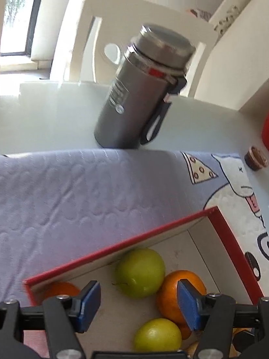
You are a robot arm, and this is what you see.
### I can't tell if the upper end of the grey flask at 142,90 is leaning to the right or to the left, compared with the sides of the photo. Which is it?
Right

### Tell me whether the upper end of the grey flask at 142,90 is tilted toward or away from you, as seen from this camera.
Toward

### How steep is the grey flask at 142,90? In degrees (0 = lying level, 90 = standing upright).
85 degrees

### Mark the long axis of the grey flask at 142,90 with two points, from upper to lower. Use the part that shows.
173,30 and 114,152

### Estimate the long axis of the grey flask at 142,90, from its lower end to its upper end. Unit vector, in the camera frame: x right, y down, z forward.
(0.35, -0.61, -0.72)

